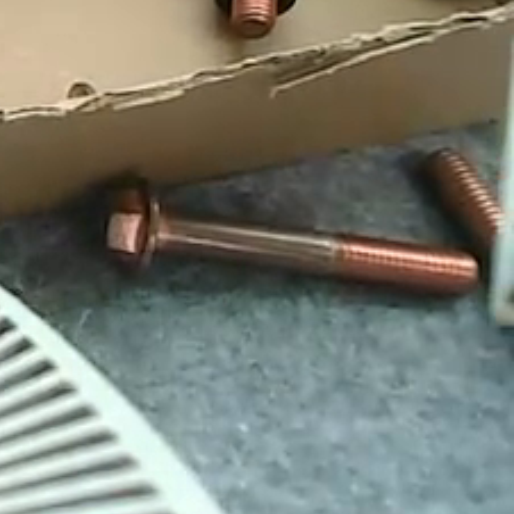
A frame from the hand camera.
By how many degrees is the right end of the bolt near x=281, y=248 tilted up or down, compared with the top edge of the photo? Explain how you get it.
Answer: Ends: right x=479, y=277; left x=108, y=223
Result: 8 deg down
